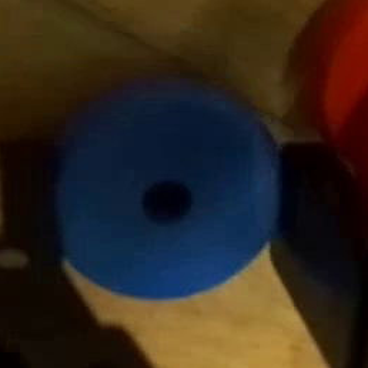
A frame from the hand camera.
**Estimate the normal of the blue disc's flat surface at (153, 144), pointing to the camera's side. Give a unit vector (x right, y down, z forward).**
(0.18, 0.50, -0.85)

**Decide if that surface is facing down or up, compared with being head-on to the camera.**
Down

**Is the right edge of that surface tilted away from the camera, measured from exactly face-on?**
Yes

